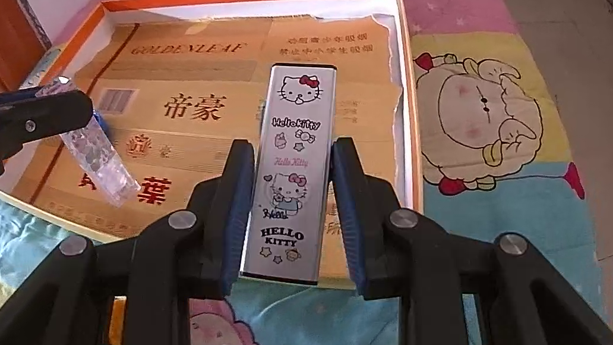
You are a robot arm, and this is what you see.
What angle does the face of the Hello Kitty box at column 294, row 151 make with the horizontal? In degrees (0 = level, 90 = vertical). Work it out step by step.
Normal (right, down, forward): [-0.04, -0.27, -0.96]
Up: [-0.12, -0.50, -0.86]
Result: 15°

